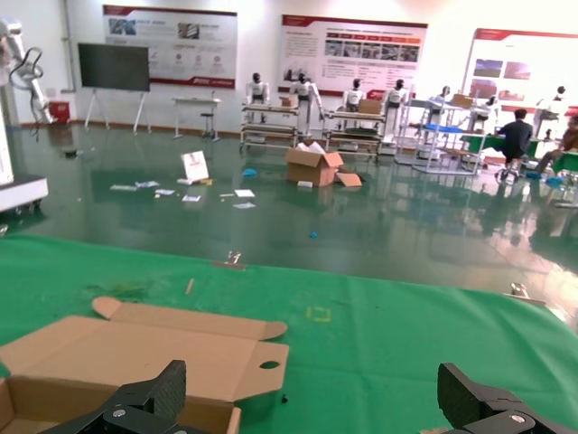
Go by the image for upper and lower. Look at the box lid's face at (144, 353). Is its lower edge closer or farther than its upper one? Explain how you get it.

Normal (right, down, forward): [0.11, -0.99, -0.03]
Result: Closer.

